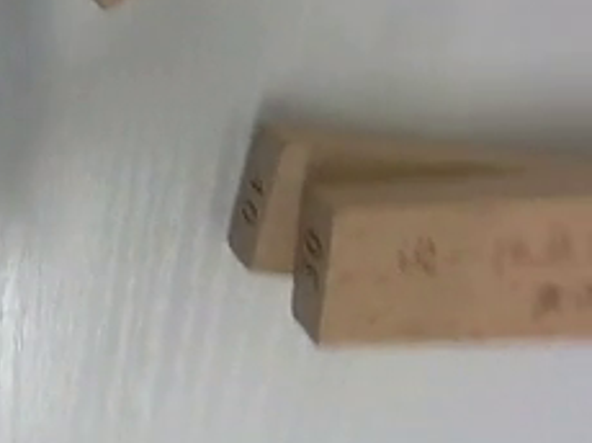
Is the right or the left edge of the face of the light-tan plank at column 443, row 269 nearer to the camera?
the left edge
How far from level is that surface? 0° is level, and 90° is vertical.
2°
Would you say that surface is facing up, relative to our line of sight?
no
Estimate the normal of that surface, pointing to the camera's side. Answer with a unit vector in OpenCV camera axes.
x=0.34, y=0.32, z=-0.88
